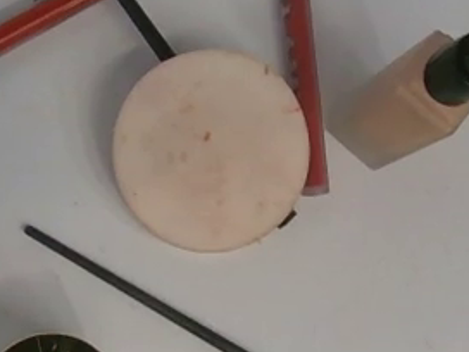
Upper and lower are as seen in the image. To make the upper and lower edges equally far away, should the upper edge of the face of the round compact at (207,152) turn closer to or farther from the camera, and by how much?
Turn it closer to the camera by 4 degrees

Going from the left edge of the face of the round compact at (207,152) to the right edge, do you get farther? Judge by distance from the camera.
Yes

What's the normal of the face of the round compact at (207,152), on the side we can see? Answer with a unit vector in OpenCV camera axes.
(0.24, -0.03, -0.97)

